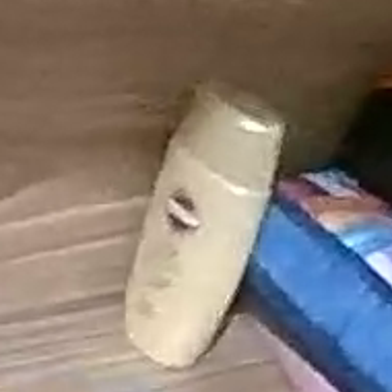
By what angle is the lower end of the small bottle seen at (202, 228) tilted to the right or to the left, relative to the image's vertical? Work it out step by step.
Ends: lower (156, 362); upper (243, 92)
Result: Left by 18 degrees
